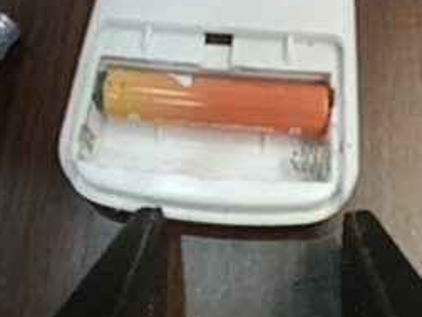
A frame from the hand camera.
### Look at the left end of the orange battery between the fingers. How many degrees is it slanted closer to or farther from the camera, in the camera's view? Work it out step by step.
Ends: left (x=101, y=88); right (x=330, y=112)
Axis, right to left (right, down, forward): x=-0.99, y=-0.11, z=0.09
Result: 6 degrees farther

